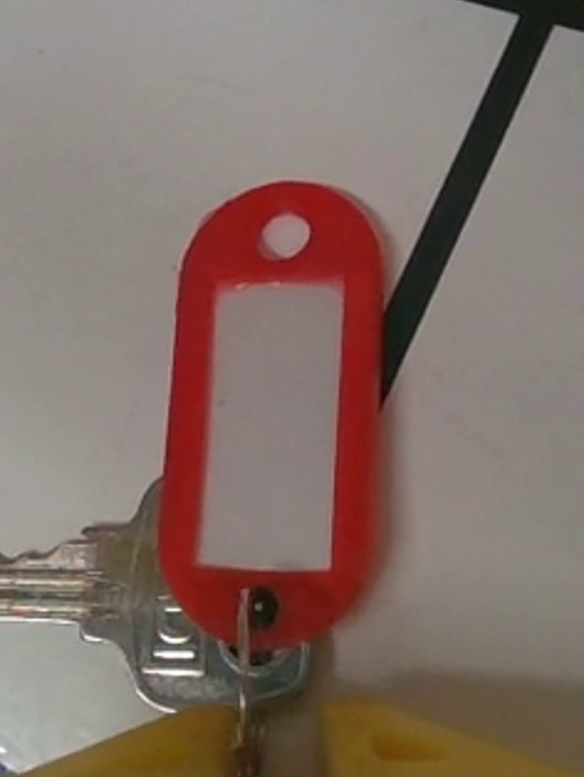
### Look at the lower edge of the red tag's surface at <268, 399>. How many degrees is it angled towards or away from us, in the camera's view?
Towards by 16°

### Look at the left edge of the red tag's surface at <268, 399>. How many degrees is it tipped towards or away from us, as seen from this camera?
Away by 15°

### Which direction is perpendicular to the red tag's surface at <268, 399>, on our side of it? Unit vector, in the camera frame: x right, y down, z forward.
[-0.22, -0.27, -0.94]

